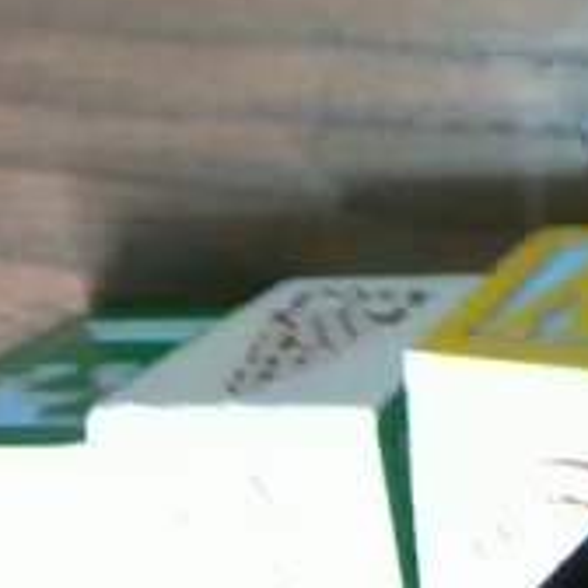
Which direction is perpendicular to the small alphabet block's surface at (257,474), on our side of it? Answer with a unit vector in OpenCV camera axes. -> (-0.55, 0.34, -0.76)
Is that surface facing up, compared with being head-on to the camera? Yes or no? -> No
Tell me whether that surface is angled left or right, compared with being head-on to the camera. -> Left
